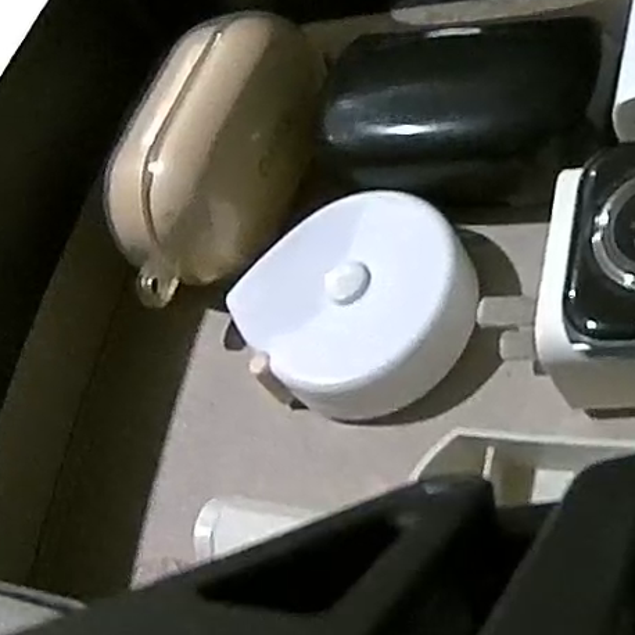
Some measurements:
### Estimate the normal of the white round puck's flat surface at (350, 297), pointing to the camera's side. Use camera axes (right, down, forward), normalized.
x=-0.47, y=-0.48, z=-0.74

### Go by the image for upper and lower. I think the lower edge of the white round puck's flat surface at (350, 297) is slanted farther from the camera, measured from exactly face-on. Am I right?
nope

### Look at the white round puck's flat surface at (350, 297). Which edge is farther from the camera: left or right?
the left edge

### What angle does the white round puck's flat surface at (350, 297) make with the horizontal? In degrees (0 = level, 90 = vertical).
2 degrees

